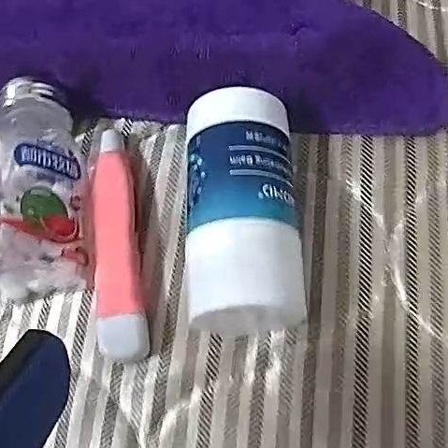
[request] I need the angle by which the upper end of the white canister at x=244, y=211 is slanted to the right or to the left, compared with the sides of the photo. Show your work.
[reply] Ends: upper x=238, y=86; lower x=251, y=335
Result: 3° left
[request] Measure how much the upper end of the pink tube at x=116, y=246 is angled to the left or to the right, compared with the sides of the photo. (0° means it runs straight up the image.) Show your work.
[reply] Ends: upper x=114, y=128; lower x=125, y=364
Result: 3° left
